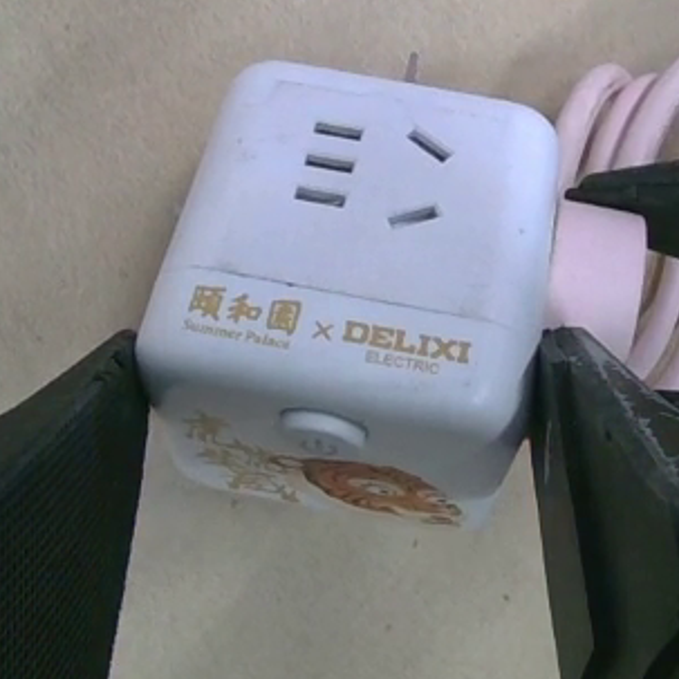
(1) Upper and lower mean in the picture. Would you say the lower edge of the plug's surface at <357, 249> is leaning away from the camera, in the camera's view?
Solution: No
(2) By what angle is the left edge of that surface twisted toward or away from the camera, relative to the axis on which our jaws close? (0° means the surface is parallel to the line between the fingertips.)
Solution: 1 degree toward the camera
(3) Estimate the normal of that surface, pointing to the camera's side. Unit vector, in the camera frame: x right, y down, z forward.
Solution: [-0.04, -0.46, -0.89]
